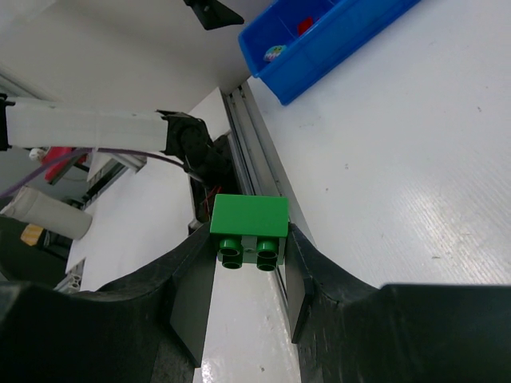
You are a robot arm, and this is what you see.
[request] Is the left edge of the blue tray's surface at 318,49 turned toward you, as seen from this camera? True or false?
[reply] true
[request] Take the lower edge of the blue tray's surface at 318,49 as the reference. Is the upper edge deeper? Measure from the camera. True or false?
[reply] false
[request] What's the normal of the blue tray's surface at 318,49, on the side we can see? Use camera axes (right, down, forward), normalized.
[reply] (0.22, 0.72, -0.66)
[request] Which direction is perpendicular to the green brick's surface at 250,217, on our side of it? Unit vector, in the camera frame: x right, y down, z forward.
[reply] (0.01, -0.46, -0.89)
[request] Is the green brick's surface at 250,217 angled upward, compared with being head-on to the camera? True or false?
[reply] true
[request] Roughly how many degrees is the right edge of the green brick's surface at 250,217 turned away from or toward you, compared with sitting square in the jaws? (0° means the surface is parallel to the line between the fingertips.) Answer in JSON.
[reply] {"direction": "away", "degrees": 2}
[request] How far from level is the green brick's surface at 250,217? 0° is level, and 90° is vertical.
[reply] 39°
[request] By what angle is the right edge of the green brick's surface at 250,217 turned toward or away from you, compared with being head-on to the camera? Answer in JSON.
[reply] {"direction": "toward", "degrees": 1}
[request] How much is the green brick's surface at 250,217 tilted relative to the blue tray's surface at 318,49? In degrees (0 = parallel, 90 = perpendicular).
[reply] 75°
